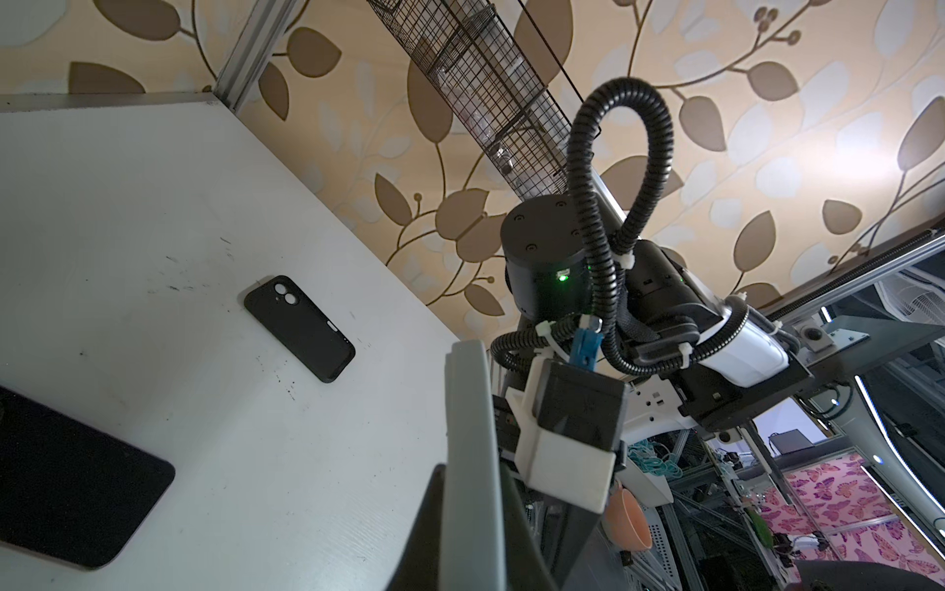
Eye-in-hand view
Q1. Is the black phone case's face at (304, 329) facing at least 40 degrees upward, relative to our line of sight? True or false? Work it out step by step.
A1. Normal (right, down, forward): [0.72, -0.53, -0.44]
Result: False

